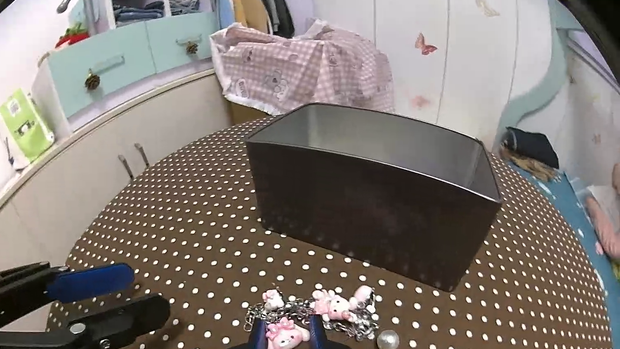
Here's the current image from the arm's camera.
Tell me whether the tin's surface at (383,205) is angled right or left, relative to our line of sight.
Left
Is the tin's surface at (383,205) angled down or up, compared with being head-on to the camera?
Down
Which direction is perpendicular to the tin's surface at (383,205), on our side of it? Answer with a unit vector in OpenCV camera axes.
x=-0.43, y=0.46, z=-0.78
